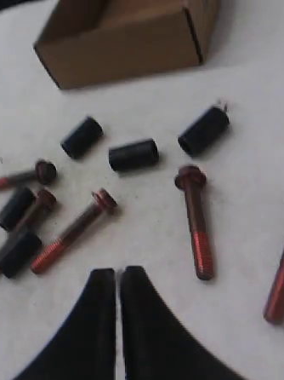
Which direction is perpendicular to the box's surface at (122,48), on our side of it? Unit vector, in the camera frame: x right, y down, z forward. [-0.21, 0.82, -0.53]
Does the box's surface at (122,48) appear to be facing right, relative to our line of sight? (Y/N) N
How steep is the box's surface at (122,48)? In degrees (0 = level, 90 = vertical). 89 degrees
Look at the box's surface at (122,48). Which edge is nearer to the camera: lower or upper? upper
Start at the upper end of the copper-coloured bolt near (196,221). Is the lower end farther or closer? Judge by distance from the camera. closer
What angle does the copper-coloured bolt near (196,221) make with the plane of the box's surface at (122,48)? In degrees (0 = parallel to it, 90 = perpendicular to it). 74 degrees
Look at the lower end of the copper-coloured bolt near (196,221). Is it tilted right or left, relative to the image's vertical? right
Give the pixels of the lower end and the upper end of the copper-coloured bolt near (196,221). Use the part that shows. (205,280) and (188,165)
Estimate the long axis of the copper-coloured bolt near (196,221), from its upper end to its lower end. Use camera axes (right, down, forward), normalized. [0.04, 0.78, -0.63]
